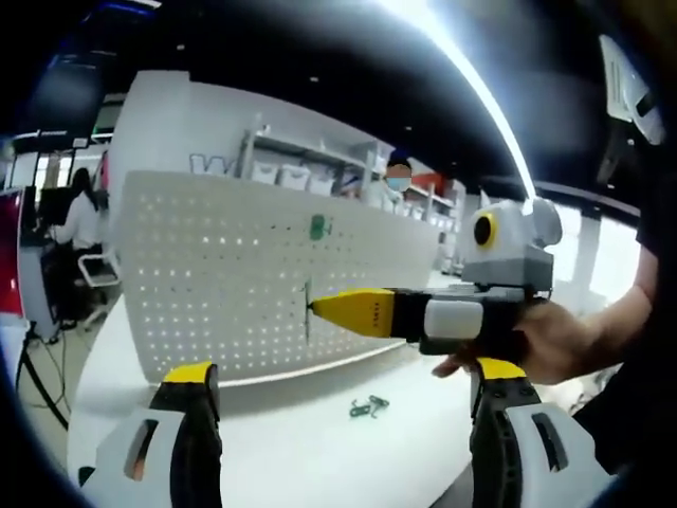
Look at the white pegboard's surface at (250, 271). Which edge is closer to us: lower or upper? Upper
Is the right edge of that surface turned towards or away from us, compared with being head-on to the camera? Away
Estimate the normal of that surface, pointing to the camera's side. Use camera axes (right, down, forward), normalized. x=0.56, y=0.24, z=-0.79
